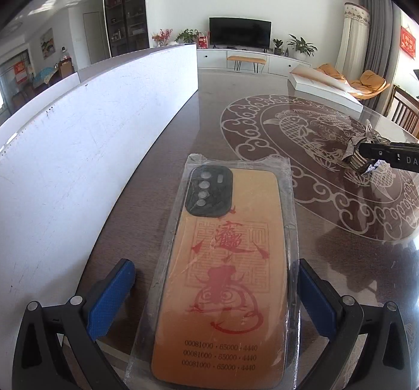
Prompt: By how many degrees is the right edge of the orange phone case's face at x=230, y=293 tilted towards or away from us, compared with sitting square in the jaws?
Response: Towards us by 3°

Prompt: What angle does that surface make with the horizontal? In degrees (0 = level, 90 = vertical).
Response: 4°

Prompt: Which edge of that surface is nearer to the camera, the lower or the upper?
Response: The lower edge

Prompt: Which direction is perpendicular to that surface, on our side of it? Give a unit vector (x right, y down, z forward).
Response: x=-0.05, y=-0.69, z=-0.72

